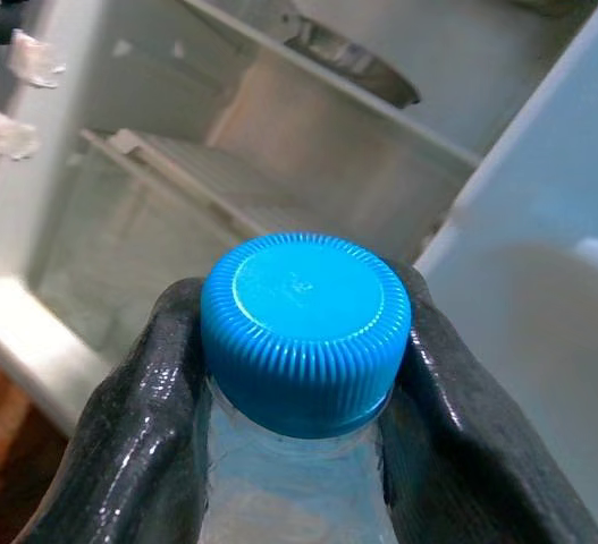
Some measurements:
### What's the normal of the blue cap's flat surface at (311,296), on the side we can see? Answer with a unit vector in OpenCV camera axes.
x=0.05, y=-0.77, z=-0.63

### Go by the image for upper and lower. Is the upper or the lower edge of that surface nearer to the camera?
The lower edge

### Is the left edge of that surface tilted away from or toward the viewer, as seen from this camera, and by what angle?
Toward the viewer by 6°

